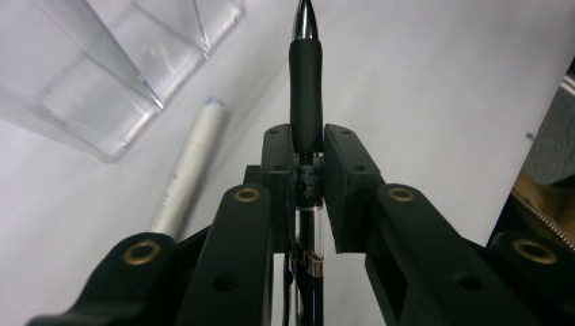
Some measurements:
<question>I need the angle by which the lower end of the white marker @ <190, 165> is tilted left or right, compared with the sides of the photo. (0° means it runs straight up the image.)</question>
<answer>left by 22°</answer>
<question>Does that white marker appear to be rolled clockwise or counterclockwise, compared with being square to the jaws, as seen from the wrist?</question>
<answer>clockwise</answer>
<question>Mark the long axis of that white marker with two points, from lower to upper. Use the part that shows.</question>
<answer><162, 235> and <217, 99></answer>
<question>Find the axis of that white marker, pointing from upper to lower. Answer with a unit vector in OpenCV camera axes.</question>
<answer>x=-0.32, y=0.93, z=-0.19</answer>
